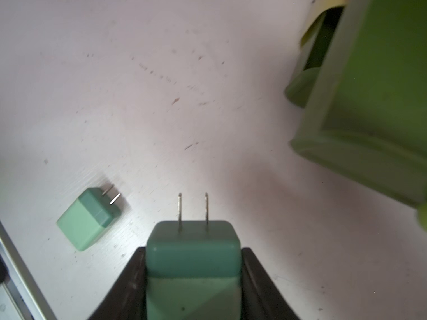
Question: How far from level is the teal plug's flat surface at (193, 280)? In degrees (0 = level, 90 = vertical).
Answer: 8°

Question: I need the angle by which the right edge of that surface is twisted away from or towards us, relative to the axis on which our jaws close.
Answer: 0°

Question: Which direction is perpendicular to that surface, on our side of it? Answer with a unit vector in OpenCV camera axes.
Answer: [0.08, 0.02, -1.00]

